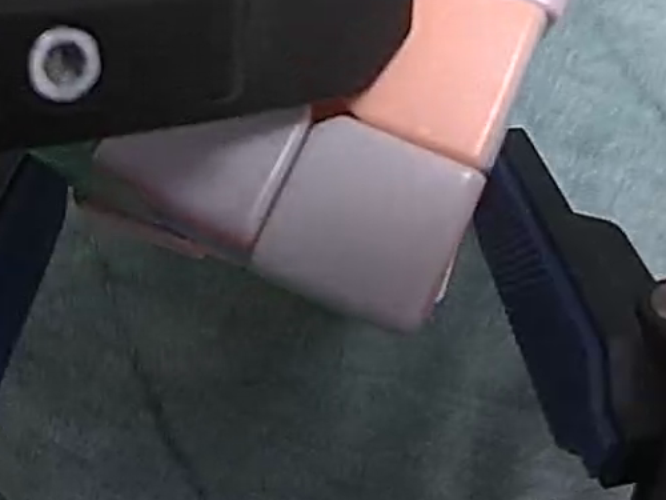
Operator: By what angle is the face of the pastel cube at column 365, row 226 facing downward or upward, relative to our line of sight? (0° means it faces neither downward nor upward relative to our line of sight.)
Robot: 6 degrees down
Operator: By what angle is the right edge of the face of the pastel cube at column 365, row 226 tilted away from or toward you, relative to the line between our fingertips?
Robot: 3 degrees toward
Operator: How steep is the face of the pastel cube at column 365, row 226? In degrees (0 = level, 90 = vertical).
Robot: 21 degrees
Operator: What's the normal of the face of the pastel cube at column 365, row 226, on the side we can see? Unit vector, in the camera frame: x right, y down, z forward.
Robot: (0.02, 0.14, -0.99)
